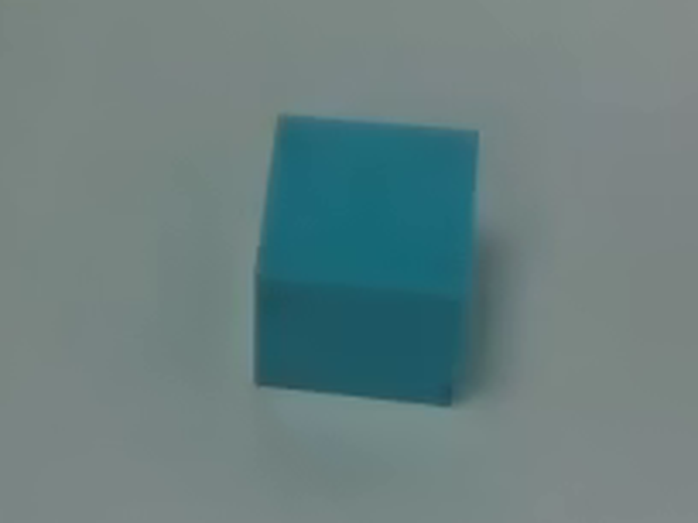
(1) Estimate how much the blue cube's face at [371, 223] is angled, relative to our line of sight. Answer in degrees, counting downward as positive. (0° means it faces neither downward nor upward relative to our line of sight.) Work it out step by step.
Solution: Normal (right, down, forward): [0.06, -0.60, -0.80]
Result: -38
